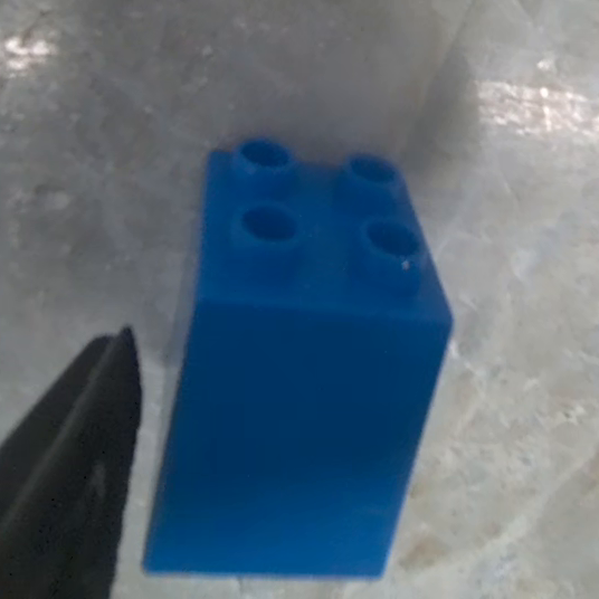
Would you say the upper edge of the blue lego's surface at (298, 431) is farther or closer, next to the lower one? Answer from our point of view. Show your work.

Normal (right, down, forward): [0.05, 0.61, -0.79]
Result: closer

